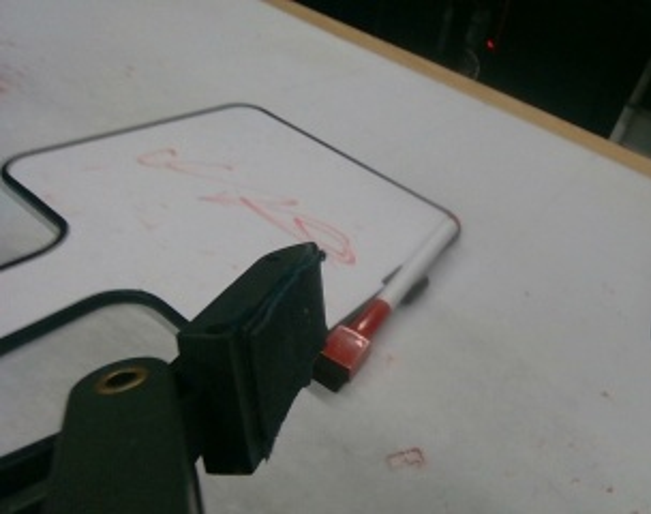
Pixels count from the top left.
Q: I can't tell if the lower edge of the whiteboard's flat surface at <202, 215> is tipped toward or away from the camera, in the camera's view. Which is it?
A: toward
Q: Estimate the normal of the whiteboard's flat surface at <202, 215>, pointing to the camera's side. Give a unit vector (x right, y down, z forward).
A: (0.05, -0.75, -0.65)
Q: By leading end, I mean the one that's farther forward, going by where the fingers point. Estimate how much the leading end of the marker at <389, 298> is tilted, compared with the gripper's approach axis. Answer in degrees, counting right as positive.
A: 21
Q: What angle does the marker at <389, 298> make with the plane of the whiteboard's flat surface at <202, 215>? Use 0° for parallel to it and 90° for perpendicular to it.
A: 4°
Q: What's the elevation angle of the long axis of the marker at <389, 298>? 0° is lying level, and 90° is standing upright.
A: 3°
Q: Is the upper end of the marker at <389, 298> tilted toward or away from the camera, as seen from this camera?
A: away
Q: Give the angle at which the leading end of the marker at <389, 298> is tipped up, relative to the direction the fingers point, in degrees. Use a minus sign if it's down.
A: 13
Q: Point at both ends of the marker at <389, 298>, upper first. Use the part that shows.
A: <456, 219> and <318, 381>
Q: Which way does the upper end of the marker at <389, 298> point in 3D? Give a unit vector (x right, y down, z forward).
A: (0.56, -0.48, 0.68)
